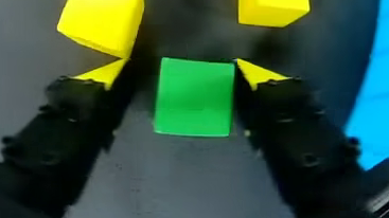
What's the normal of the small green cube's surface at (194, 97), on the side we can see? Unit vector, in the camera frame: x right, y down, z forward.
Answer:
(0.13, 0.11, -0.99)
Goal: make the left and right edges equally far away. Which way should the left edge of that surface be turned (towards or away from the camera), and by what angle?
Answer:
turn it 8° away from the camera
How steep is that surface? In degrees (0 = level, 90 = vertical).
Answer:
0°
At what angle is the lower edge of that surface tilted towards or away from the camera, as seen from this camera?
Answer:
3° away from the camera
